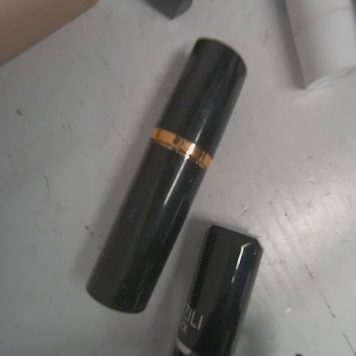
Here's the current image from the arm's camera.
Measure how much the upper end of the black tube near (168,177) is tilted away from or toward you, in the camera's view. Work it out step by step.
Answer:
Ends: upper (224,44); lower (113,309)
Axis, lower to upper (right, down, forward): [0.41, -0.91, 0.00]
Result: toward by 1°
